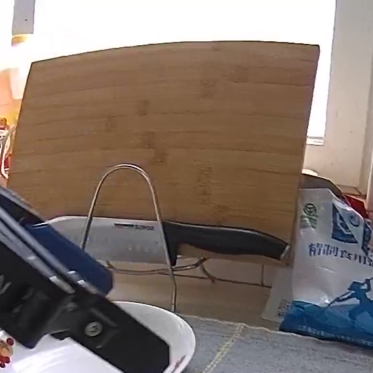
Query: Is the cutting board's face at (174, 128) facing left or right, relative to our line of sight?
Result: Left
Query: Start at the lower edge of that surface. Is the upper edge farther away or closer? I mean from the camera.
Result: Farther away
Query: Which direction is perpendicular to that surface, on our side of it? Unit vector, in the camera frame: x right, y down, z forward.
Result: (-0.32, -0.19, -0.93)
